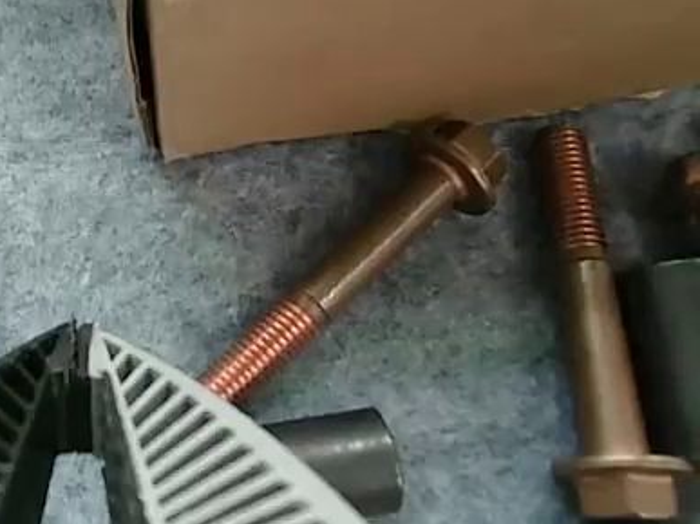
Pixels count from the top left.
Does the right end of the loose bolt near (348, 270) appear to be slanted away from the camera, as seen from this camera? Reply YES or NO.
YES
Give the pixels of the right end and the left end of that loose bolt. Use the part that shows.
(493, 137) and (214, 394)
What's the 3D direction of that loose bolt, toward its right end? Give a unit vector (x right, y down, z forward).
x=0.69, y=-0.66, z=0.29
